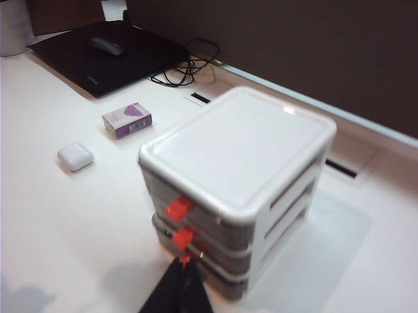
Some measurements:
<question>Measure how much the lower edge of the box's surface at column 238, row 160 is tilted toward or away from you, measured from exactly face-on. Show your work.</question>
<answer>Normal (right, down, forward): (-0.03, -0.74, -0.67)
Result: 47° toward me</answer>
